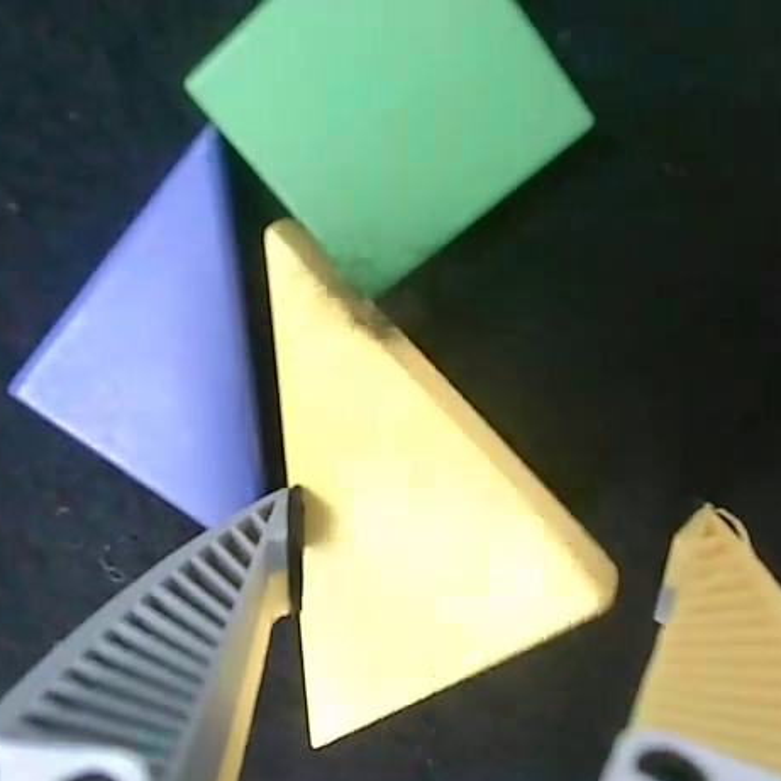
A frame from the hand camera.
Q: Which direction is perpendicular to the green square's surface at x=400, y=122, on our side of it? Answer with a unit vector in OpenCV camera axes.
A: [0.06, 0.39, -0.92]
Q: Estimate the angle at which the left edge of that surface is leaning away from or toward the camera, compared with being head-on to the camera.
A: toward by 4°
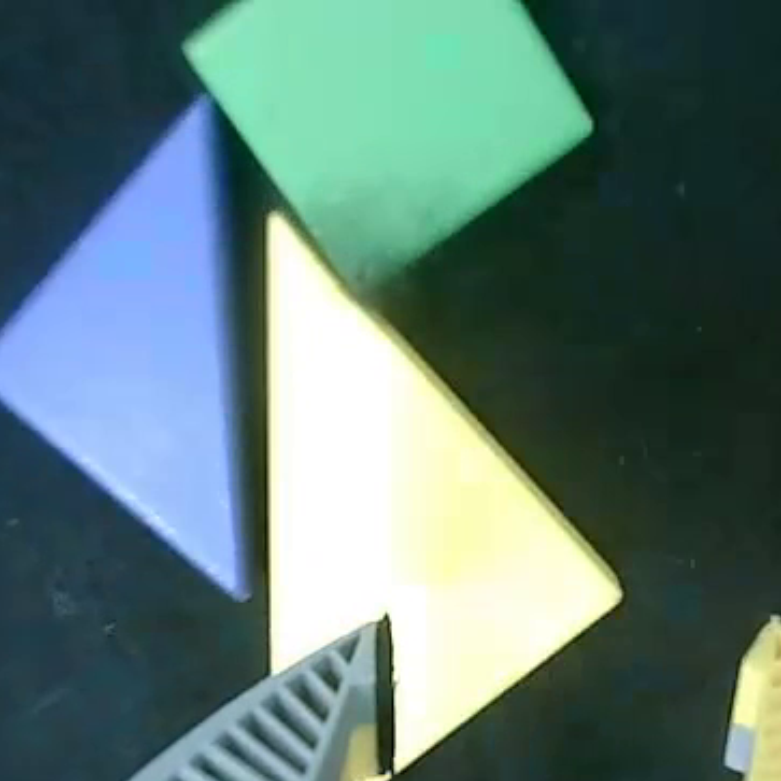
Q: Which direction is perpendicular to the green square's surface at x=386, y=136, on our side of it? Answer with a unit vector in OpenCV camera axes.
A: [-0.14, 0.23, -0.96]
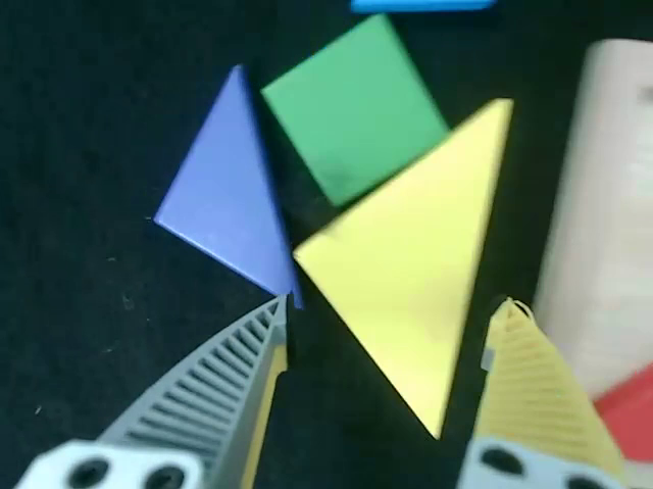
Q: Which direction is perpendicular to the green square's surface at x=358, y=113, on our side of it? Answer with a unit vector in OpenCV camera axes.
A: [0.01, 0.22, -0.98]
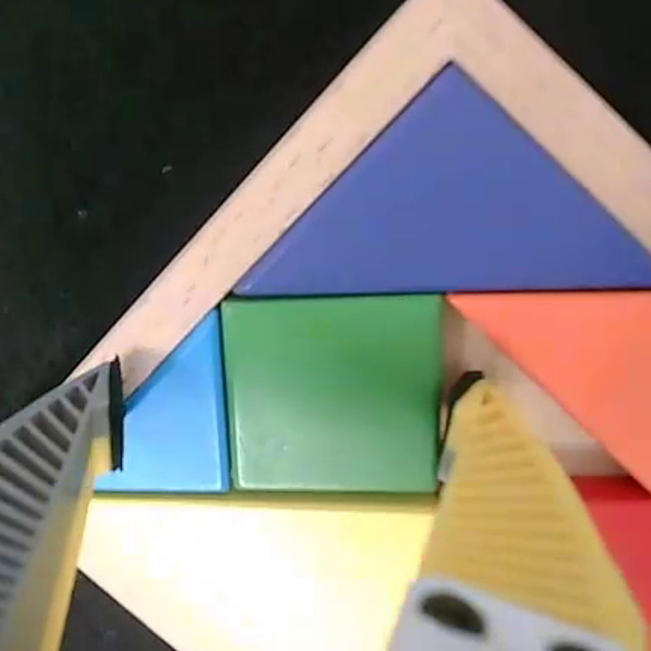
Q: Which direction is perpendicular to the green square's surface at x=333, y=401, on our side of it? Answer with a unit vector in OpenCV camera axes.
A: [0.07, 0.31, -0.95]
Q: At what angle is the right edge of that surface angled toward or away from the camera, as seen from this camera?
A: away by 5°
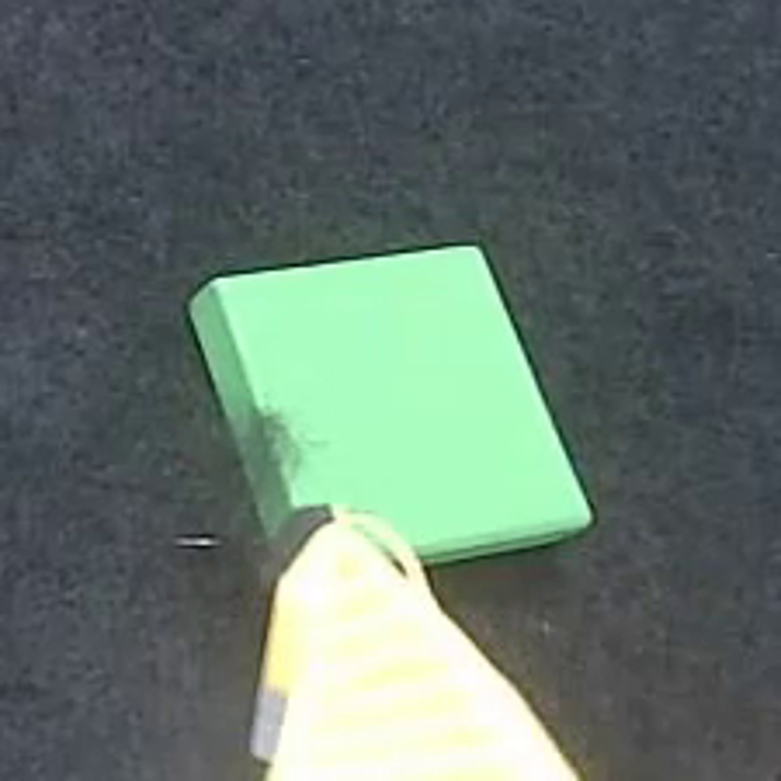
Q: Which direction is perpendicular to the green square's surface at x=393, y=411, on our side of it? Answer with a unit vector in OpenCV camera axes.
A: [0.47, -0.33, -0.82]
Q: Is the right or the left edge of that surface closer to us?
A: left
